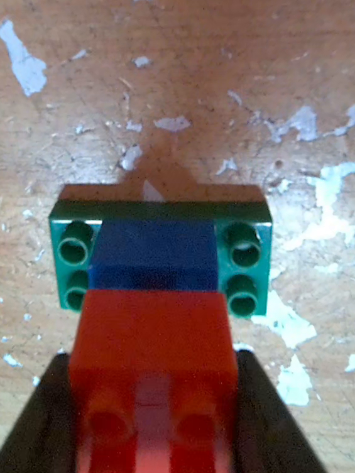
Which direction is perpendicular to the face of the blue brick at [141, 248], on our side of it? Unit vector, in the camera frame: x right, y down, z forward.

x=0.04, y=-0.88, z=-0.48

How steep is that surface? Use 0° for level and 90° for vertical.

85°

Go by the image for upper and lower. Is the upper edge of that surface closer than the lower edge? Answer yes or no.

no

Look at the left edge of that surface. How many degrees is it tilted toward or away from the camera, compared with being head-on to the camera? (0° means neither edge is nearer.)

toward the camera by 1°

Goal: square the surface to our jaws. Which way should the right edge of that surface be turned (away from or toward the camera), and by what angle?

turn it toward the camera by 1°

